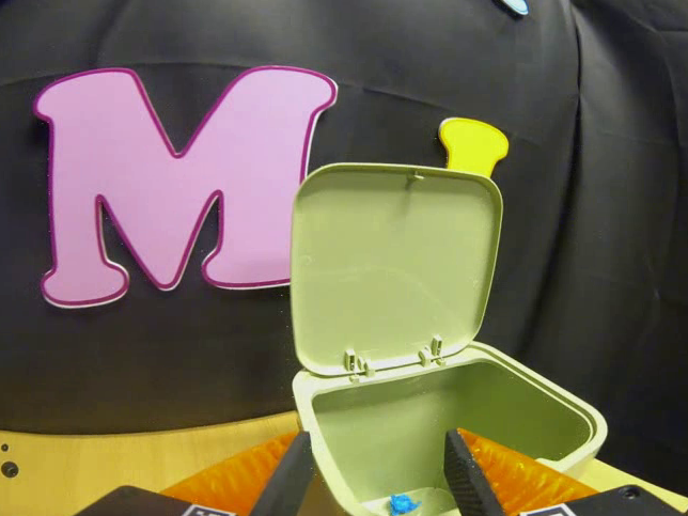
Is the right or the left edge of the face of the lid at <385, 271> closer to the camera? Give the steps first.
Normal (right, down, forward): [0.26, 0.17, -0.95]
Result: Left.
